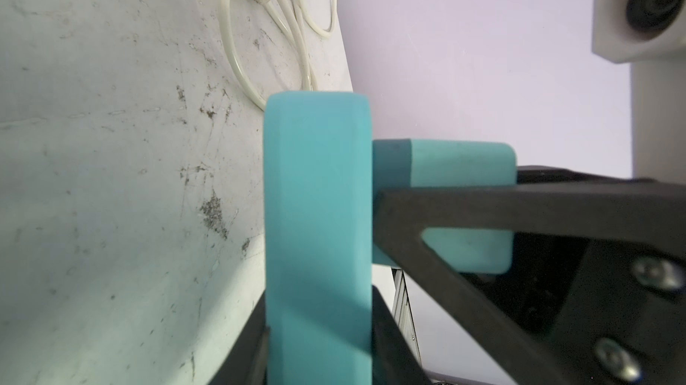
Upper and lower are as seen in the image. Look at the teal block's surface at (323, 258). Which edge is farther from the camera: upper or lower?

The lower edge.

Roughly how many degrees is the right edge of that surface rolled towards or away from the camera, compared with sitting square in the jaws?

2 deg away from the camera.

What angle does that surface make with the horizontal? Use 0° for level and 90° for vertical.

62 deg.

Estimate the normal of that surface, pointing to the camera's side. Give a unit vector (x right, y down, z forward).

x=0.12, y=0.13, z=-0.98

